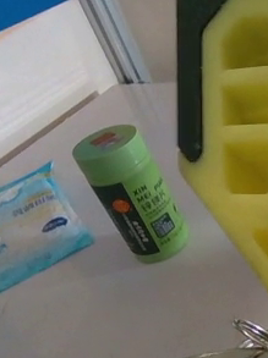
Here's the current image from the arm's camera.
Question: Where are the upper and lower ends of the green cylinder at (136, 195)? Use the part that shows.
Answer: (101, 131) and (170, 256)

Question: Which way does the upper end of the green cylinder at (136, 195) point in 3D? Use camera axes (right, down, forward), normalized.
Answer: (-0.40, -0.81, -0.43)

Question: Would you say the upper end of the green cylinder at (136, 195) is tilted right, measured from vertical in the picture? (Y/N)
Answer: N

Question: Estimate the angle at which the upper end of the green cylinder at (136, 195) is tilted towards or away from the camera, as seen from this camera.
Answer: 28° towards

